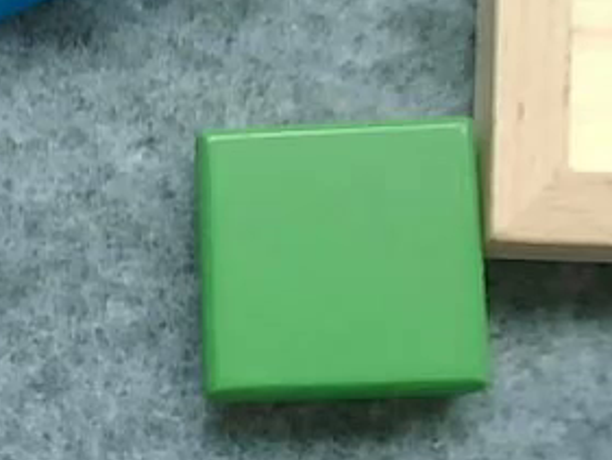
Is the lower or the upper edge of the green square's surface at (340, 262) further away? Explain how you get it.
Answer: Normal (right, down, forward): x=0.13, y=-0.27, z=-0.95
Result: The upper edge
